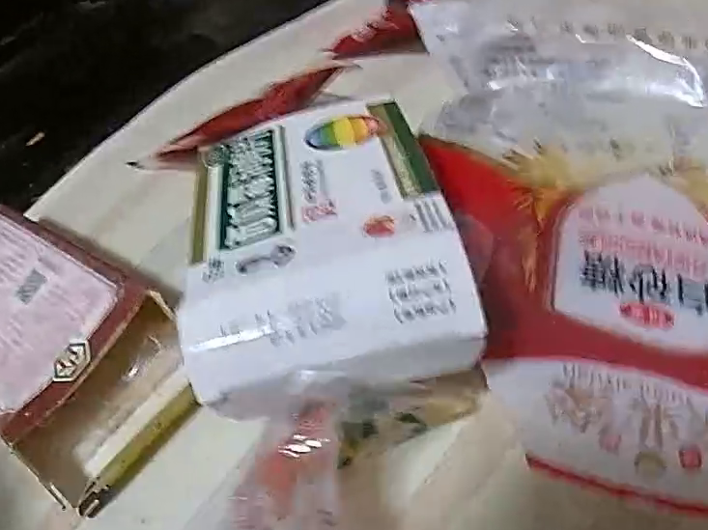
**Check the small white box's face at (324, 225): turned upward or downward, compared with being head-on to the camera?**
Up.

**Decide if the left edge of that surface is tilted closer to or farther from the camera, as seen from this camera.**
Farther.

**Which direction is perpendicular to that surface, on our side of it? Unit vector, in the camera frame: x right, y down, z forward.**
x=-0.19, y=-0.71, z=-0.68

